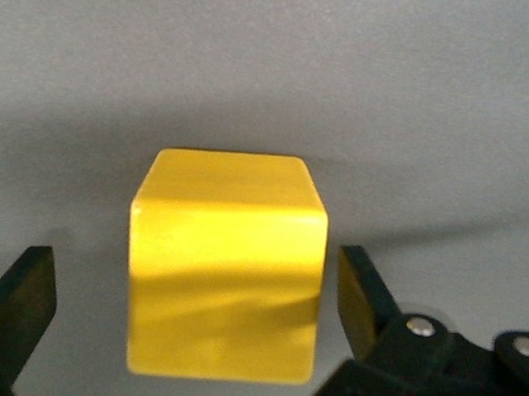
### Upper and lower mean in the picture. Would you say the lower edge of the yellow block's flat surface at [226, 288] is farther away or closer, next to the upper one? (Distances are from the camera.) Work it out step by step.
Normal (right, down, forward): [0.07, 0.37, -0.93]
Result: Farther away.

